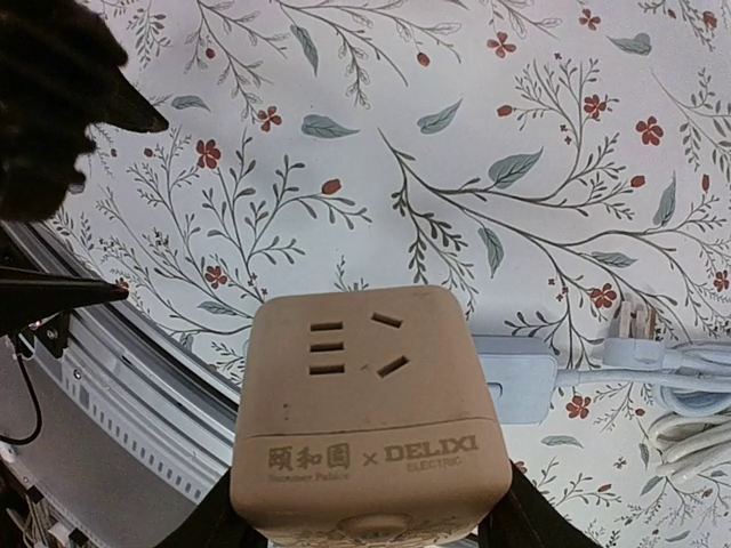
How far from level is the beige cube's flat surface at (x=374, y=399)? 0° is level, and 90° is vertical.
65°
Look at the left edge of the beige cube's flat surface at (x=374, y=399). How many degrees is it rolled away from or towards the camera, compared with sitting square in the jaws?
2° away
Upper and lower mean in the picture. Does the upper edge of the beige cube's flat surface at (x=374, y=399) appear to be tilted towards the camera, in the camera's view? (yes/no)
no
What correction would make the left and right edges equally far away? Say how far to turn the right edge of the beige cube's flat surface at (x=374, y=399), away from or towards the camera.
turn it 2° away from the camera
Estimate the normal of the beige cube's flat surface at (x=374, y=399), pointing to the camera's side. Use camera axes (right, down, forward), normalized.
x=-0.05, y=-0.76, z=-0.65
